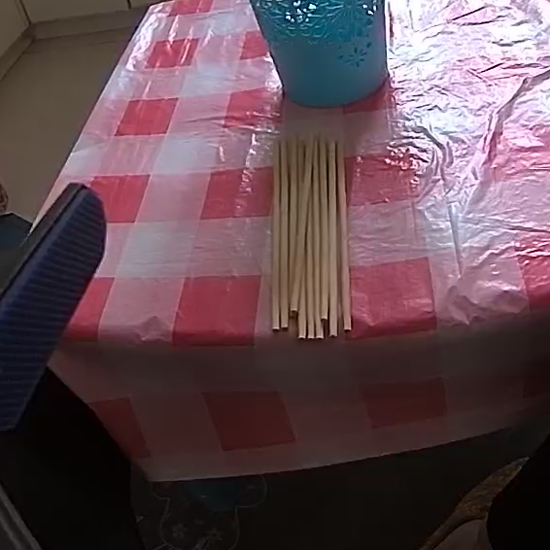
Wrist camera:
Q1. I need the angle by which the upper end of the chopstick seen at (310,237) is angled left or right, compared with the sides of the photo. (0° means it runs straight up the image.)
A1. 0°.

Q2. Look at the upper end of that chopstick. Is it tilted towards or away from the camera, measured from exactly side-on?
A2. Away from the camera.

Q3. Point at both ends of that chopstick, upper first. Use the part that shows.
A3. (311,136) and (309,338)

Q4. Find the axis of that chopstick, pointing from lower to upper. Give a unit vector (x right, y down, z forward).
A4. [0.05, -0.78, 0.63]

